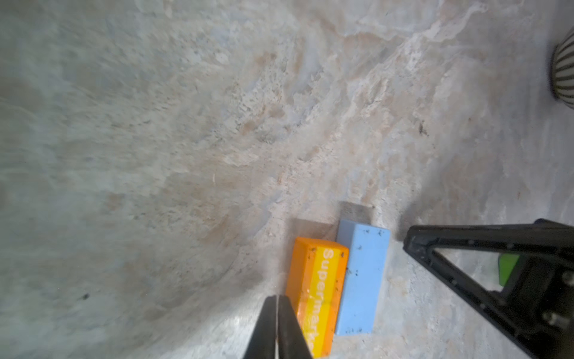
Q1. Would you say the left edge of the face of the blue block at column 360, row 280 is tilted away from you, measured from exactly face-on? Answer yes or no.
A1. No.

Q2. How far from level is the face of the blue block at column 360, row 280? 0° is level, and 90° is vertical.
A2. 0 degrees.

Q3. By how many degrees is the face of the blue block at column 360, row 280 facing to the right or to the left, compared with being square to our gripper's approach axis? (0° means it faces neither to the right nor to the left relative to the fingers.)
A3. 24 degrees to the right.

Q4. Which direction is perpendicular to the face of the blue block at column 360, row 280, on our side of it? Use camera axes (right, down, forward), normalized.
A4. x=0.43, y=0.01, z=-0.90

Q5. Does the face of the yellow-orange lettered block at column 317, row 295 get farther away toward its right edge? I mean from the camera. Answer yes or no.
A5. Yes.

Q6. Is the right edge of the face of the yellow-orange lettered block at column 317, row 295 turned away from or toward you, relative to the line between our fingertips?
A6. Away from me.

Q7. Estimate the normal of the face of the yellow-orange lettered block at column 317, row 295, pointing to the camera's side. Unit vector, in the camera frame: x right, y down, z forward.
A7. x=0.41, y=0.01, z=-0.91

